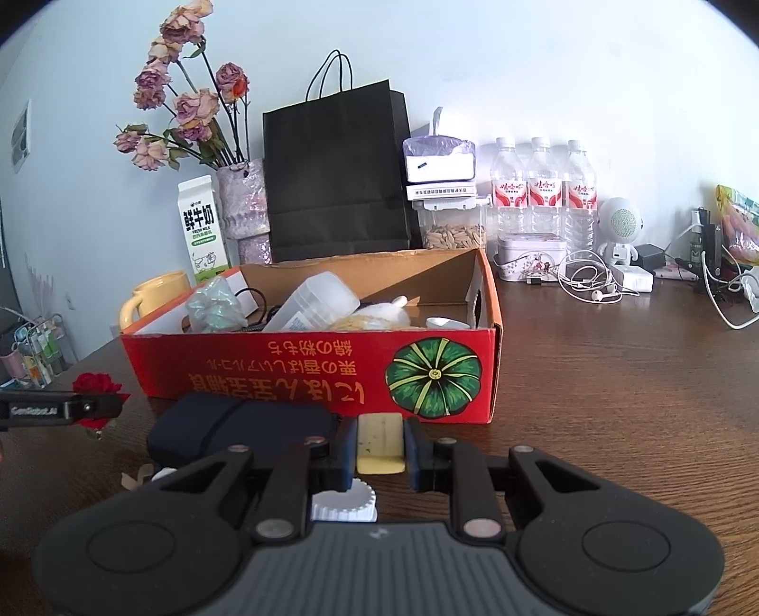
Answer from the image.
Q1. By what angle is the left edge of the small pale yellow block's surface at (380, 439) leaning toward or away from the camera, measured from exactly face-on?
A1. 2° away from the camera

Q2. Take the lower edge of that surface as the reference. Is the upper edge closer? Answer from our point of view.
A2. no

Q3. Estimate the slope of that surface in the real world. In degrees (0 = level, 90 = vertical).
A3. 5°

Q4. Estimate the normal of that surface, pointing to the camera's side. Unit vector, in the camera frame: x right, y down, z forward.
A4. x=-0.02, y=-0.93, z=-0.37

